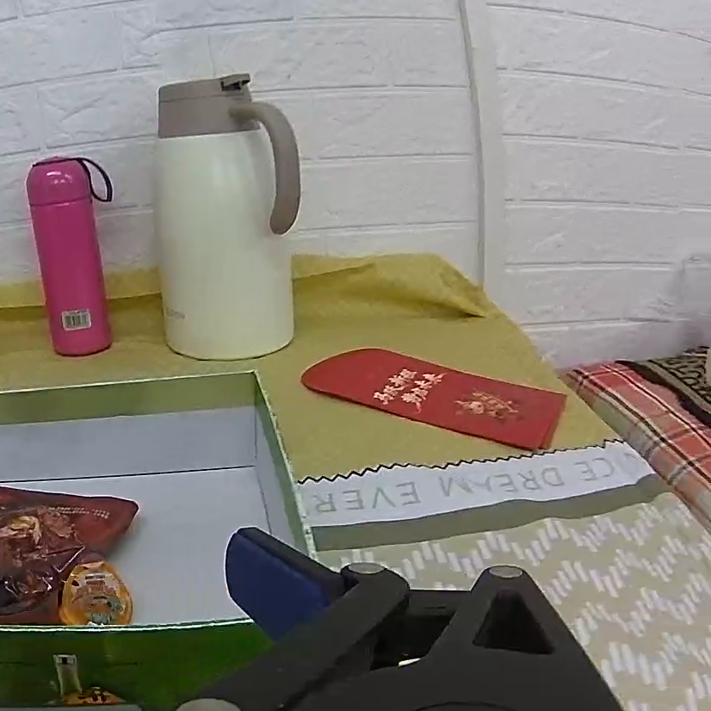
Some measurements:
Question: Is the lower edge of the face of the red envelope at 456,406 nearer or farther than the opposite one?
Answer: Nearer.

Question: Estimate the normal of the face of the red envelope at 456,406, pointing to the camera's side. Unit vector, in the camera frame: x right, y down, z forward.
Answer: [0.01, -0.92, -0.38]

